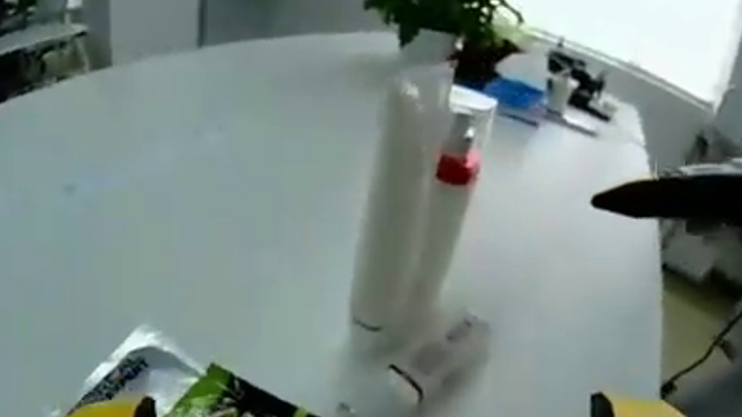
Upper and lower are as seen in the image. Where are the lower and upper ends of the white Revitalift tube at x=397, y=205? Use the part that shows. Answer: x=369, y=349 and x=422, y=61
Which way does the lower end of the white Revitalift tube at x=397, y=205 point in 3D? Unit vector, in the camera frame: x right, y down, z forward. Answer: x=-0.12, y=0.83, z=0.54
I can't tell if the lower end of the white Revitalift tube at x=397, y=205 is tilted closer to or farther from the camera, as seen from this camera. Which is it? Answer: farther
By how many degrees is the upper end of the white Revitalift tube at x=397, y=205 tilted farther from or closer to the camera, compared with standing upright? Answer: 1° closer
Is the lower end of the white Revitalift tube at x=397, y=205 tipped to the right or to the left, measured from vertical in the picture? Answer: left
